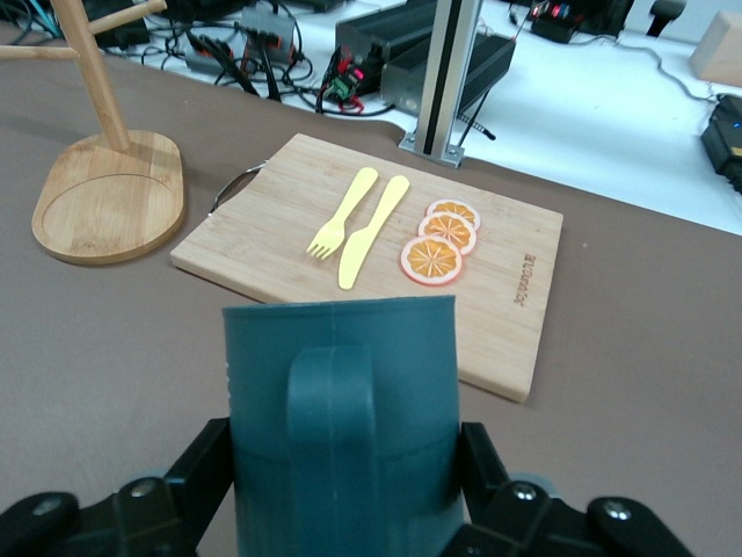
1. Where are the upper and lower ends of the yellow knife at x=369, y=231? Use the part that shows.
x=404, y=177 and x=335, y=284
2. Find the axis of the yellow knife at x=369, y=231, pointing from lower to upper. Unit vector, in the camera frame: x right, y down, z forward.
[0.38, -0.67, 0.63]
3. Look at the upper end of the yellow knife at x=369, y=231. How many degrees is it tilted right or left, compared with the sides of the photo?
33 deg right
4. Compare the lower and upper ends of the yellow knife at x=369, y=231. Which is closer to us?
Lower
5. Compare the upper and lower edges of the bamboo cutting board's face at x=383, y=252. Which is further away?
Upper
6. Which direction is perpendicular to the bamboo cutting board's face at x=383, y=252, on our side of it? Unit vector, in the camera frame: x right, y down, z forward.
[0.08, -0.67, -0.74]
